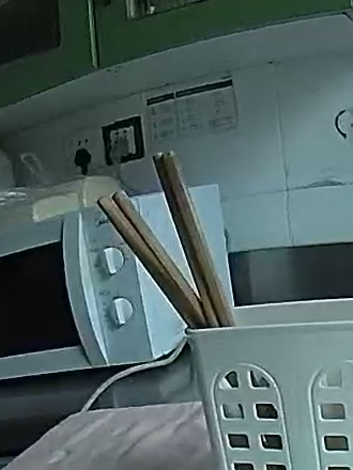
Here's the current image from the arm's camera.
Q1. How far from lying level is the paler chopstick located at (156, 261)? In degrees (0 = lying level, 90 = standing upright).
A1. 63 degrees

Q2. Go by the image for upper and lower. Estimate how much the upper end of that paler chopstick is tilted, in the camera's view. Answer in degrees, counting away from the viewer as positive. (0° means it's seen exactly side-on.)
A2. 6

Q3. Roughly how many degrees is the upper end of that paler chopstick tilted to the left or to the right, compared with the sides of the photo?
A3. to the left by 36 degrees

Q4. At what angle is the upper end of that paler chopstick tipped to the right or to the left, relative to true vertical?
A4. to the left by 25 degrees

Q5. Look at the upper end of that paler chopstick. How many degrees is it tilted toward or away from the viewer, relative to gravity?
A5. away from the viewer by 12 degrees

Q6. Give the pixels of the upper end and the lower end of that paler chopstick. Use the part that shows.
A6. (107, 193) and (205, 329)

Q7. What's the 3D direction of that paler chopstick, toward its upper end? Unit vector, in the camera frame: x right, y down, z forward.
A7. [-0.57, -0.81, 0.12]

